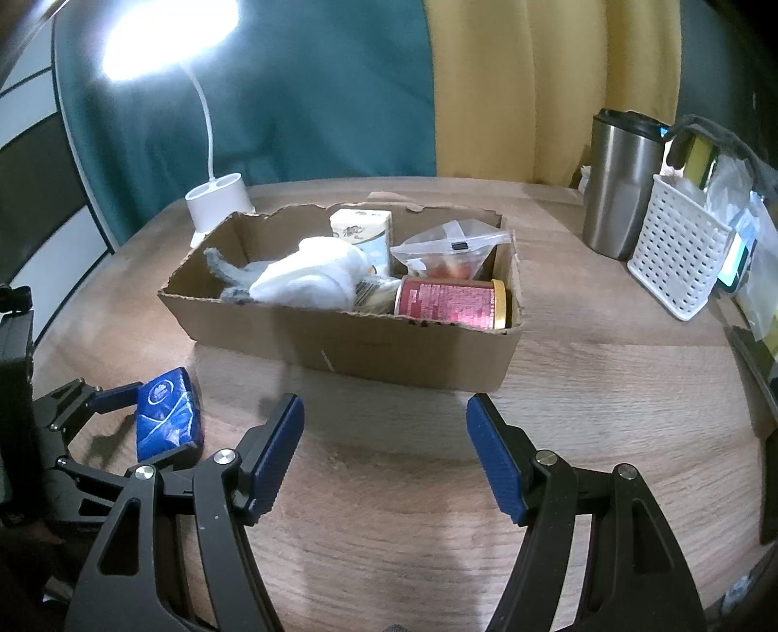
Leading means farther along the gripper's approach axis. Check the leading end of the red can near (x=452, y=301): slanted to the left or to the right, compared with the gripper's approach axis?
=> to the left
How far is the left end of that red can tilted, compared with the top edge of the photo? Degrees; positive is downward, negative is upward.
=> -7
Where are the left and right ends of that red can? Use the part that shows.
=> (x=396, y=294) and (x=507, y=308)
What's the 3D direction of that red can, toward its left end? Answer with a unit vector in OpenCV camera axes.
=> (-0.96, -0.13, 0.24)
